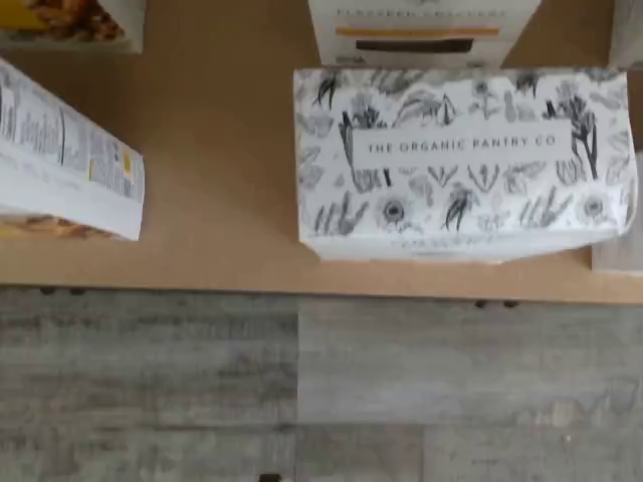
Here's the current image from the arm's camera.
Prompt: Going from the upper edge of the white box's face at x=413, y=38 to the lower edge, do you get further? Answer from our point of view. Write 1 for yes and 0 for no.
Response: 1

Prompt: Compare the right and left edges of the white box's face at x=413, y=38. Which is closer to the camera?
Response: The right edge.

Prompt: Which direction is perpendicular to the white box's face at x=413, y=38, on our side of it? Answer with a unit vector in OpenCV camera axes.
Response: [-0.11, 0.99, -0.04]

